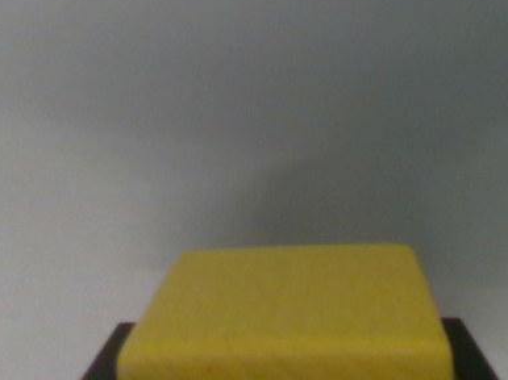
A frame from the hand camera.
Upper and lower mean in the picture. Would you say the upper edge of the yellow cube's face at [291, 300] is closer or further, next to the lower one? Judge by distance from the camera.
Further

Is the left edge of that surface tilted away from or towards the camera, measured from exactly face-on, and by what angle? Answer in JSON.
{"direction": "away", "degrees": 5}

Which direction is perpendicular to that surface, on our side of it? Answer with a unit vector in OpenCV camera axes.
(-0.05, -0.94, -0.33)

